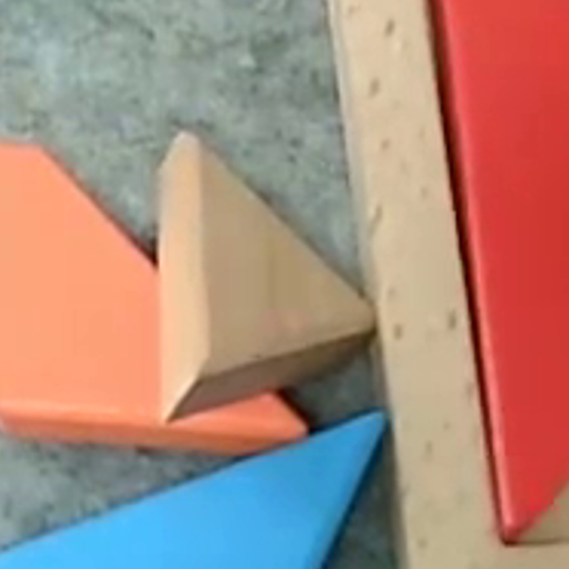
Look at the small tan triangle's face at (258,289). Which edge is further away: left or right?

right

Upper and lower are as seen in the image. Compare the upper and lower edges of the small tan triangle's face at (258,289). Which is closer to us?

lower

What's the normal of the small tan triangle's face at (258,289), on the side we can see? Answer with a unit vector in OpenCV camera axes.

(0.41, -0.62, -0.67)

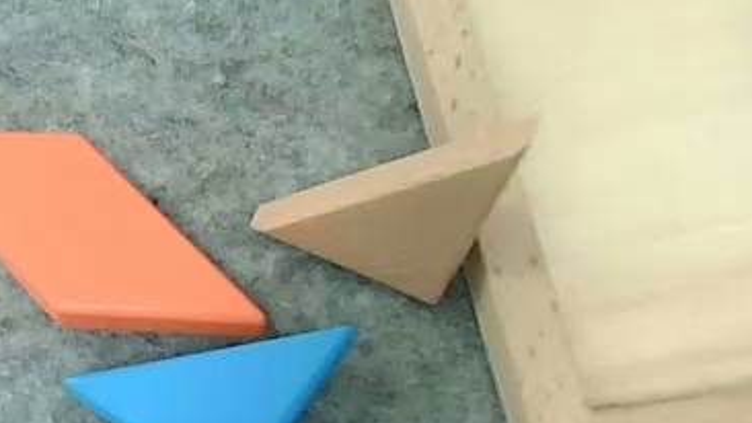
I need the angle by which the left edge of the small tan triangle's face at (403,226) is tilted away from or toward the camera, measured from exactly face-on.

away by 1°

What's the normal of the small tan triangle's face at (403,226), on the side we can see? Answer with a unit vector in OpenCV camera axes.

(-0.03, 0.74, -0.67)

